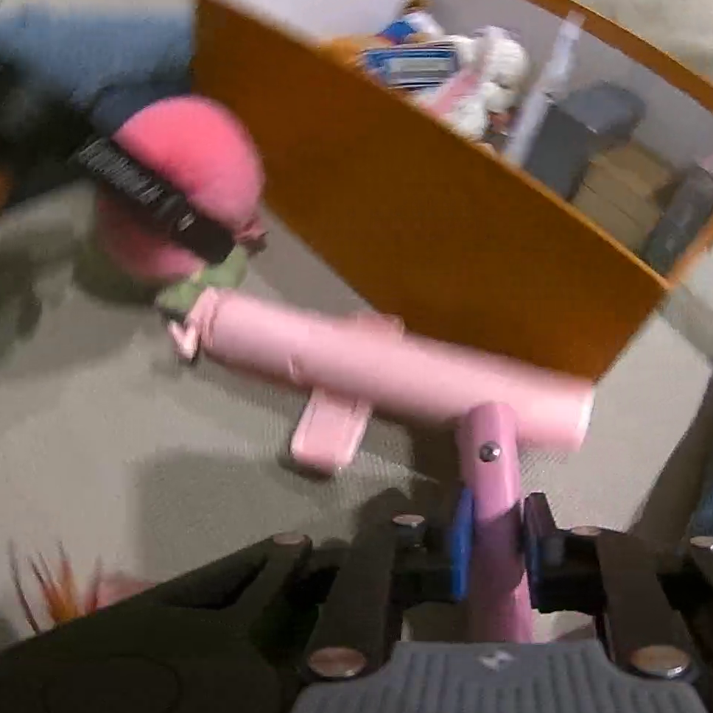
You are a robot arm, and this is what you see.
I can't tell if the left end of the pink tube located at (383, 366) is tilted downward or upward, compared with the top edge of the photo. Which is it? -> Up
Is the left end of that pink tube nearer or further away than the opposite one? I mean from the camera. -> Further away
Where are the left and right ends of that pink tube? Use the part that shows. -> (178, 316) and (590, 414)
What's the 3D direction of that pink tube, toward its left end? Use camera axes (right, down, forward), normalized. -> (-0.94, -0.22, 0.25)
